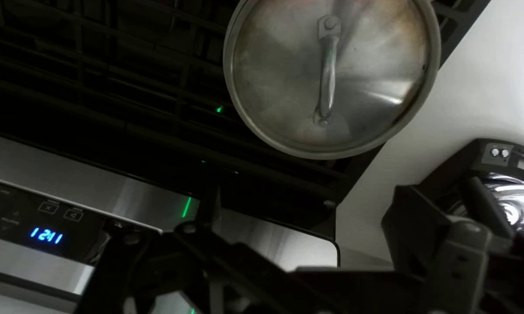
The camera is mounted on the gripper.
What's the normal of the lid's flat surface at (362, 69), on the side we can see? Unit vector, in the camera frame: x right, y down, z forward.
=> (-0.17, 0.57, -0.80)
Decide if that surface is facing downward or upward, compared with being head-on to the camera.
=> Downward.
